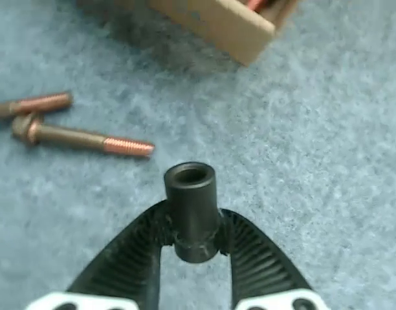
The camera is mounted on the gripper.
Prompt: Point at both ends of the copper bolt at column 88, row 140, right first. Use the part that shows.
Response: column 153, row 152 and column 12, row 125

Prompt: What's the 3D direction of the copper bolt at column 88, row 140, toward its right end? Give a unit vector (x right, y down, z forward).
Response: [0.97, 0.19, 0.12]

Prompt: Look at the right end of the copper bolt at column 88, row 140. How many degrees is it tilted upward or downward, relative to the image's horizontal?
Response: 11° down.

